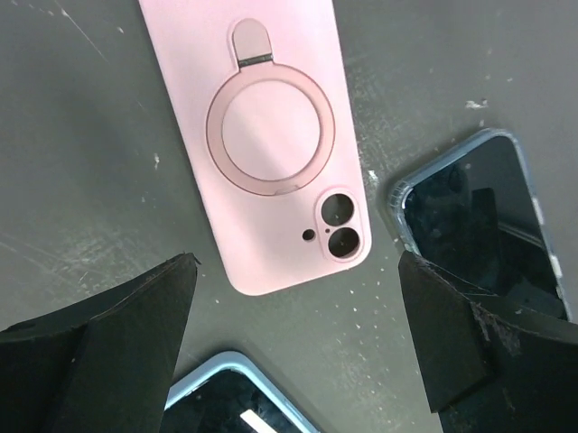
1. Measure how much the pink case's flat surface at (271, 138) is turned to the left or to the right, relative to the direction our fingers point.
To the right by 14 deg.
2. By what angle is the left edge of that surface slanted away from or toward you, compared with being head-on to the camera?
Toward me by 8 deg.
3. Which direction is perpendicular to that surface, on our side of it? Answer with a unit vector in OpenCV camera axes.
x=0.18, y=0.28, z=-0.94
